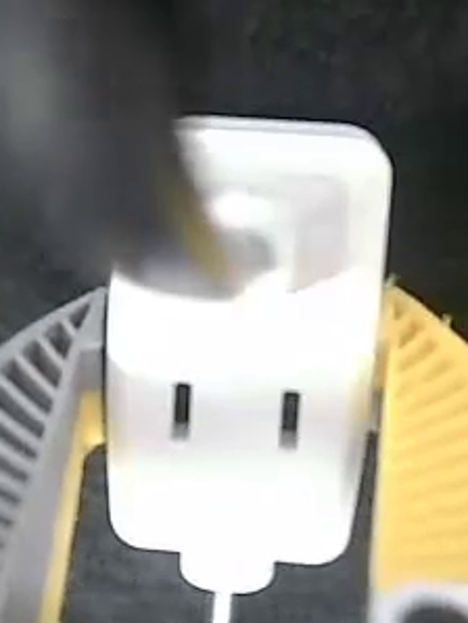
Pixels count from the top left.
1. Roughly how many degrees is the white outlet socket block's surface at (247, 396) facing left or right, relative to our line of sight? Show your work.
Normal (right, down, forward): [-0.05, 0.36, -0.93]
Result: left by 2°
